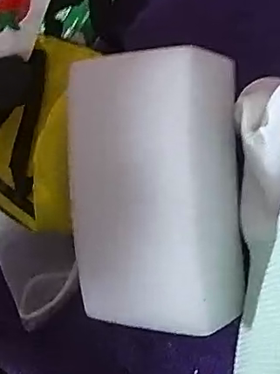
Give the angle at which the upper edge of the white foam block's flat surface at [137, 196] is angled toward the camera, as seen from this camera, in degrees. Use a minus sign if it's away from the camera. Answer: 8
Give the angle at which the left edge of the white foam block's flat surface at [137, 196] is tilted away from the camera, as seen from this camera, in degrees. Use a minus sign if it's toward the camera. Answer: 39
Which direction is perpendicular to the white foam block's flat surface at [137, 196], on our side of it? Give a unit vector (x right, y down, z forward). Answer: [-0.62, 0.10, -0.78]
